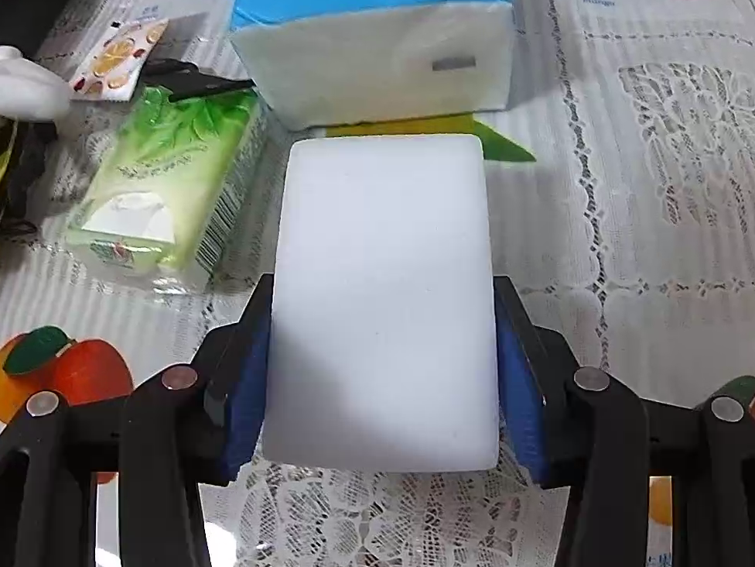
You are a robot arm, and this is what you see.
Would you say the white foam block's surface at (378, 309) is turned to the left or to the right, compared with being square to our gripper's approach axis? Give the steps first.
Normal (right, down, forward): x=-0.15, y=-0.23, z=-0.96
Fingers: x=0.02, y=-0.48, z=0.87
Result: left

